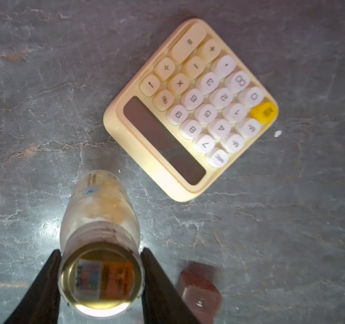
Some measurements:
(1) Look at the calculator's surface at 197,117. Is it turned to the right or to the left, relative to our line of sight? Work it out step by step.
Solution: Normal (right, down, forward): (0.31, 0.20, -0.93)
Result: right
